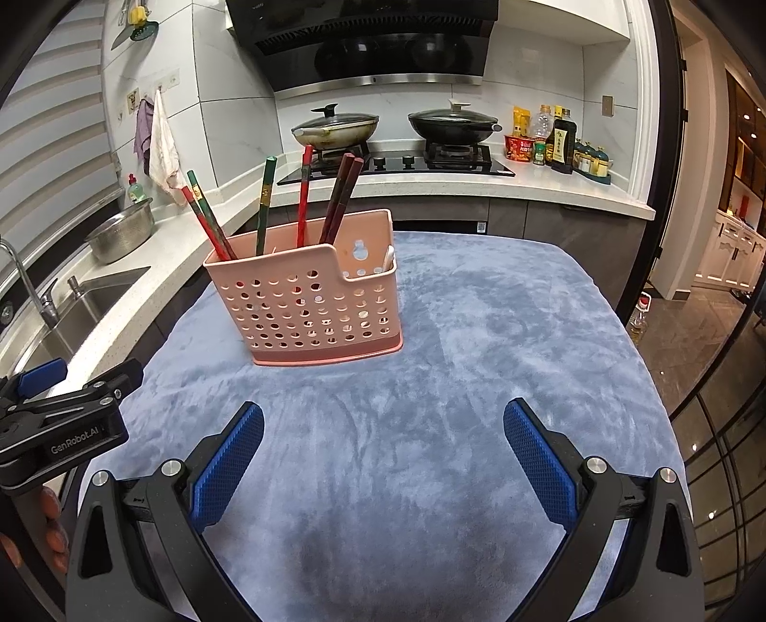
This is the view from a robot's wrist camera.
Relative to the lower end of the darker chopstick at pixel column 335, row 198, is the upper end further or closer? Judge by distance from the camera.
closer
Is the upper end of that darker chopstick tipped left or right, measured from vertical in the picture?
right
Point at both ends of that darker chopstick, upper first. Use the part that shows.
column 349, row 153 and column 321, row 243
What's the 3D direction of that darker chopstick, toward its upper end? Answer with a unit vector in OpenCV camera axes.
(0.34, -0.64, -0.69)
